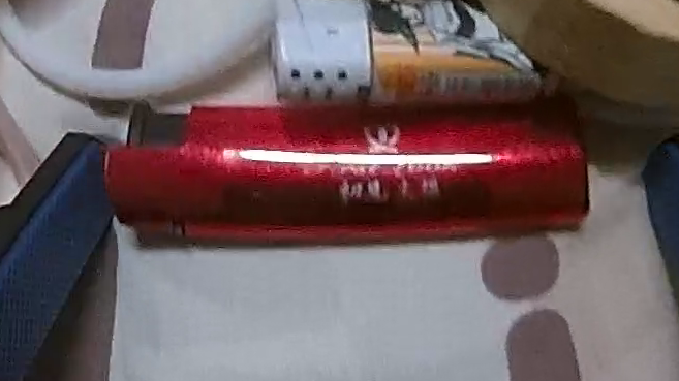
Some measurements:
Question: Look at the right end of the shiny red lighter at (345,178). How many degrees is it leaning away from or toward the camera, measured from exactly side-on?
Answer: away from the camera by 2°

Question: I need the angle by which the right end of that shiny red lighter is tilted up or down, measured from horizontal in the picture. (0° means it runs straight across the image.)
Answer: 0°

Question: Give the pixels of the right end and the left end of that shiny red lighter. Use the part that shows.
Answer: (585,166) and (105,170)

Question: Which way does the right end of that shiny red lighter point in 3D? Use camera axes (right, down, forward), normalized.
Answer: x=1.00, y=-0.01, z=0.01

